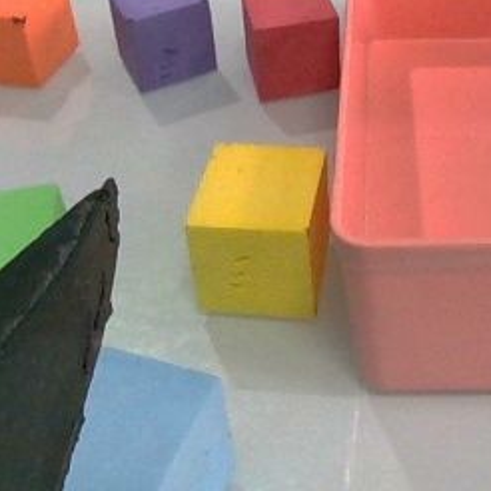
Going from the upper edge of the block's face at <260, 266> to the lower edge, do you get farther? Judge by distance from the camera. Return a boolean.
True
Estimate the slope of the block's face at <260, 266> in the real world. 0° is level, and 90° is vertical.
89°
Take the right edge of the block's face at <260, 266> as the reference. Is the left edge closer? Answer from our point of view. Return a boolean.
False
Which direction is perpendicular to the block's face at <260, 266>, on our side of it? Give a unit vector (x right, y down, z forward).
(-0.19, 0.71, -0.68)
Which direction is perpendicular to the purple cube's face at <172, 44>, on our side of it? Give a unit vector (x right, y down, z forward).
(0.42, 0.64, -0.64)
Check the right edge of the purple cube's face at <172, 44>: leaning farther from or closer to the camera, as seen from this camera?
Farther
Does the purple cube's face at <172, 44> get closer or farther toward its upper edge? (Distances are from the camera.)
Closer
